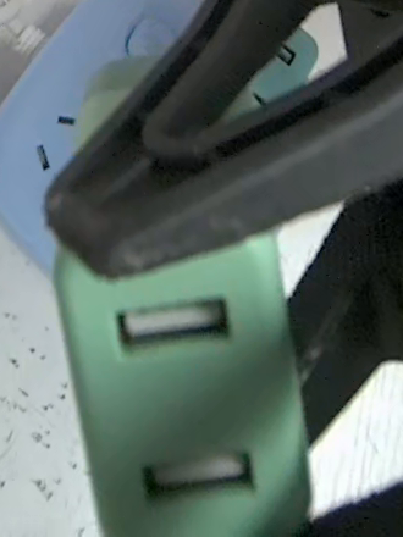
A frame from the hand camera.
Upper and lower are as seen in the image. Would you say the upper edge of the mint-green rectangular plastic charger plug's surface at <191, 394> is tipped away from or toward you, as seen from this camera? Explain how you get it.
Normal (right, down, forward): (0.08, 0.60, -0.80)
Result: toward me
